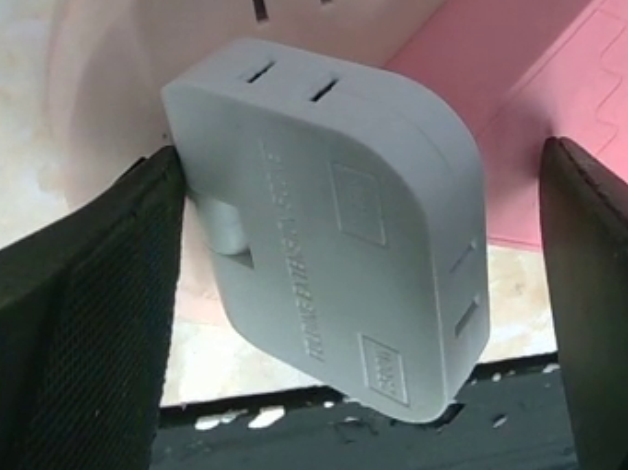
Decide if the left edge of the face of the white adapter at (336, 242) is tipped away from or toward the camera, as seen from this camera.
Away from the camera

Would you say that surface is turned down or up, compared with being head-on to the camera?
Down

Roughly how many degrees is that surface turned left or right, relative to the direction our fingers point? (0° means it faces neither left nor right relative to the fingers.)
Left by 33 degrees

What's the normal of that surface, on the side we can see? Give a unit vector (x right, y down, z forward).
[-0.56, 0.54, -0.62]

